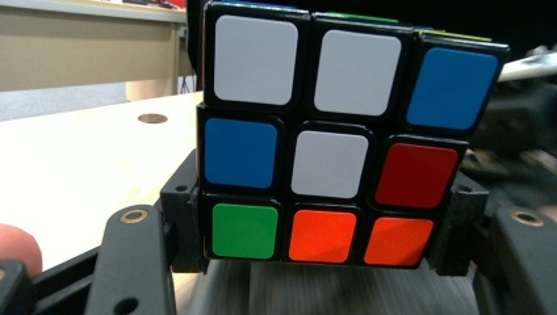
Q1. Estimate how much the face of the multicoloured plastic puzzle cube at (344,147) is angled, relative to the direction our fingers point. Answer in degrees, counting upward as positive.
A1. -3

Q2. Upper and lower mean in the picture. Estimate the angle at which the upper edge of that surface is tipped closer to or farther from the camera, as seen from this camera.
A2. Closer to the camera by 19 degrees

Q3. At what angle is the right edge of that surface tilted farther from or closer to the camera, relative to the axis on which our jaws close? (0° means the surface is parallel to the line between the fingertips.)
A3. Closer to the camera by 1 degree

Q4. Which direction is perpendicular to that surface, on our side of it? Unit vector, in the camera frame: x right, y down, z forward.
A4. [-0.01, 0.35, -0.94]

